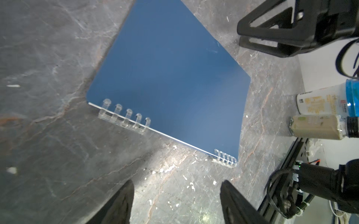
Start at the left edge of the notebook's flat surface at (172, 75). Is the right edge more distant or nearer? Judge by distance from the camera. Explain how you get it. Normal (right, down, forward): x=0.54, y=-0.08, z=-0.84
Result: more distant
